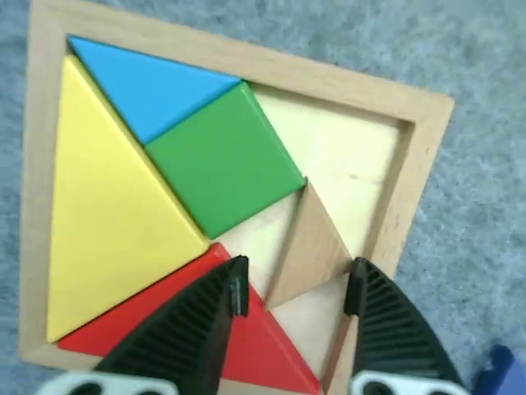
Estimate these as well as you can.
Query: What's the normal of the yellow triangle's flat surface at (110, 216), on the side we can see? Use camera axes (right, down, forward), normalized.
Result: (-0.07, 0.26, -0.96)
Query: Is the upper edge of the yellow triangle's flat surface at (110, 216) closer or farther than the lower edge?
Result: closer
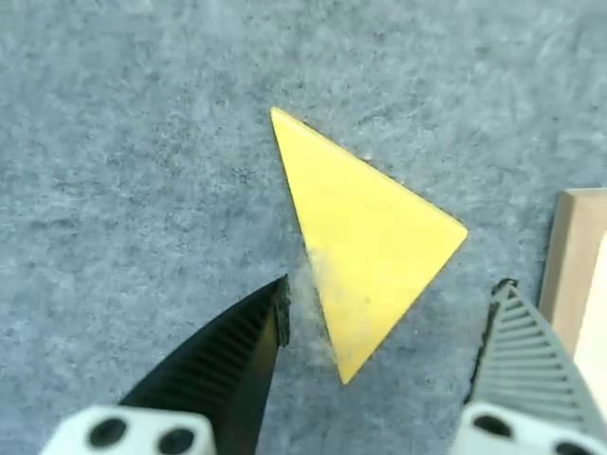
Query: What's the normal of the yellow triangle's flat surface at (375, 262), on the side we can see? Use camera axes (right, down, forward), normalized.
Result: (-0.11, 0.35, -0.93)
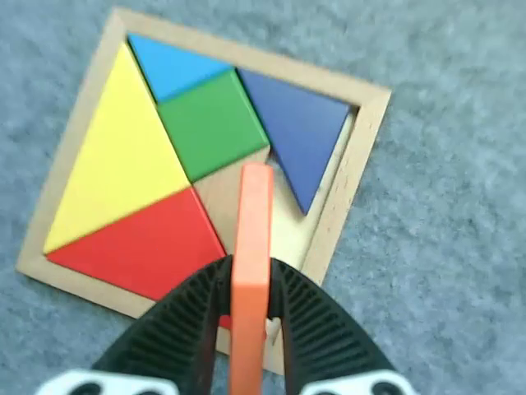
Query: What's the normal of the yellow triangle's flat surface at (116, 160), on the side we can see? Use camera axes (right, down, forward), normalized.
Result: (-0.15, -0.05, -0.99)
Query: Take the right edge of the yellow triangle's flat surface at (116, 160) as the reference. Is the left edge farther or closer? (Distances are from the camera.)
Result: farther
